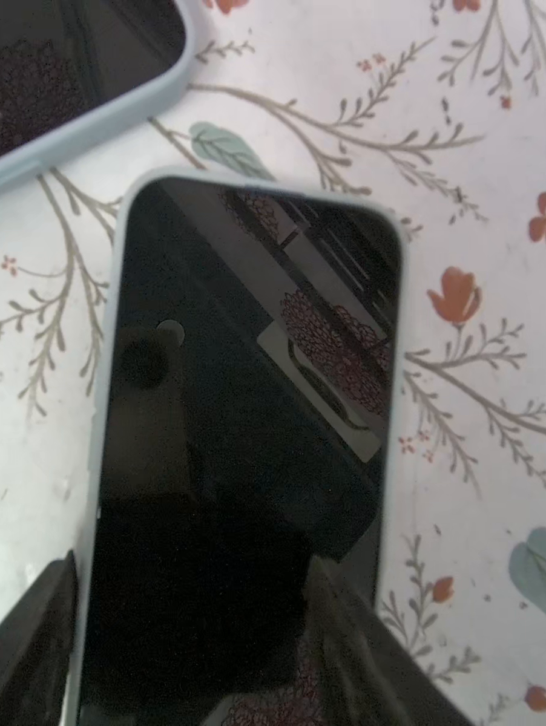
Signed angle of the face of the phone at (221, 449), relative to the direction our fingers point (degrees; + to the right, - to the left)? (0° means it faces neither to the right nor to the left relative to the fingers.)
10
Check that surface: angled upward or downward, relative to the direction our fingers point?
up
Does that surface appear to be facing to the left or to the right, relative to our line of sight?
right
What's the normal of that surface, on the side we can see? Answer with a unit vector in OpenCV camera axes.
(0.34, -0.02, -0.94)
